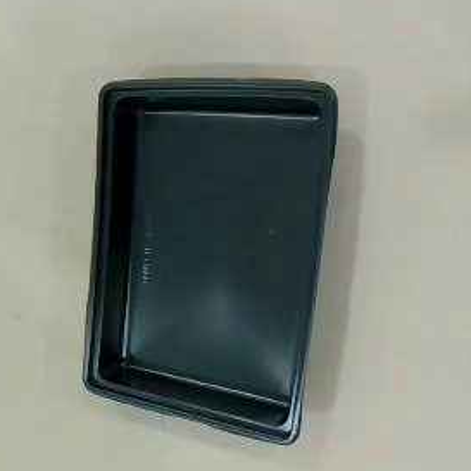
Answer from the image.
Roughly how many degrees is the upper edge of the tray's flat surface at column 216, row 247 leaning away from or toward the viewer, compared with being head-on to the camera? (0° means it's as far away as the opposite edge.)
3° toward
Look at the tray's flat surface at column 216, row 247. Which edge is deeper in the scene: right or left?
left
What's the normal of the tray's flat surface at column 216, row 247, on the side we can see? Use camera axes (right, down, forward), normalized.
x=-0.30, y=0.03, z=-0.95
